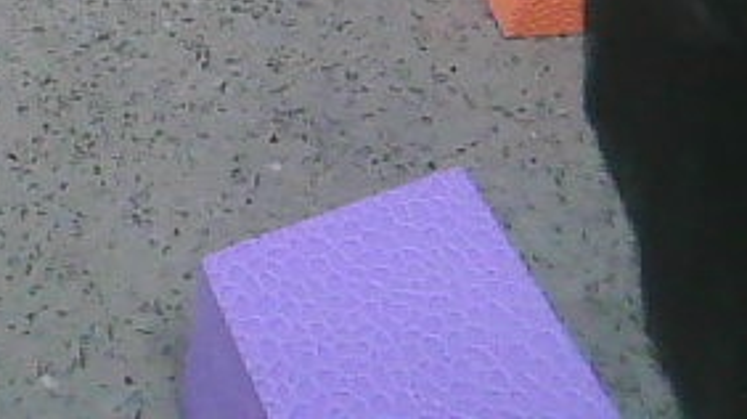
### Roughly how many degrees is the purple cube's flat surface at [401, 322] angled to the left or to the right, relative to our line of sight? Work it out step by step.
Normal (right, down, forward): [0.16, -0.53, -0.83]
Result: to the right by 11°

